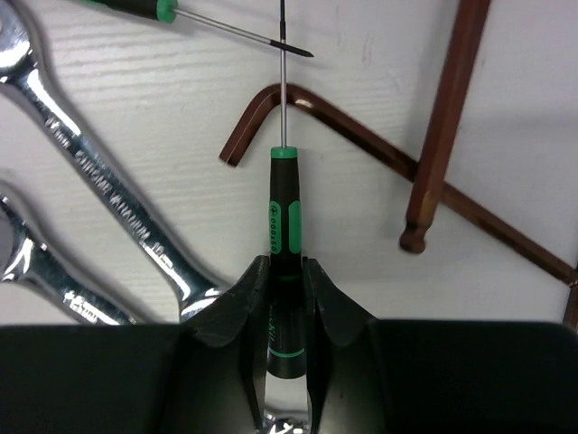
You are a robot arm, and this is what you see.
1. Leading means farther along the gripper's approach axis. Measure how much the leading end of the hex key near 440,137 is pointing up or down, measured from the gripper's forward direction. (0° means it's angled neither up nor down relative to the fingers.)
52 degrees up
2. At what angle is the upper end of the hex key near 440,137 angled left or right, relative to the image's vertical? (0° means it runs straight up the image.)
15 degrees right
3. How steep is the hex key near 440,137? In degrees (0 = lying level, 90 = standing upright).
4 degrees
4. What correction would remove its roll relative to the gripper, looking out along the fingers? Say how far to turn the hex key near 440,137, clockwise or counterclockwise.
Turn it 14 degrees counterclockwise
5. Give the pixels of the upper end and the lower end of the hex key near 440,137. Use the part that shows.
476,0 and 410,252
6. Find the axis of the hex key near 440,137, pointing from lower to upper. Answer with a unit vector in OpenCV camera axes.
[0.18, -0.96, -0.20]
